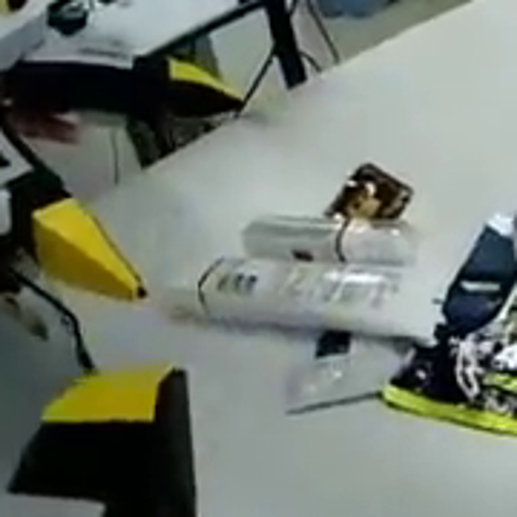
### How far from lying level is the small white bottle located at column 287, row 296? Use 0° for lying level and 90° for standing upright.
3 deg

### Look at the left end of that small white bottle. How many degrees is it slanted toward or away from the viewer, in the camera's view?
29 deg away

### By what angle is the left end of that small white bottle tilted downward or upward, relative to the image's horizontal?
3 deg up

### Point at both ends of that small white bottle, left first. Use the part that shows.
column 165, row 287 and column 411, row 300

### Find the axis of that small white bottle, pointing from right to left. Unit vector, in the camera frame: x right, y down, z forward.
(-0.86, -0.01, 0.51)

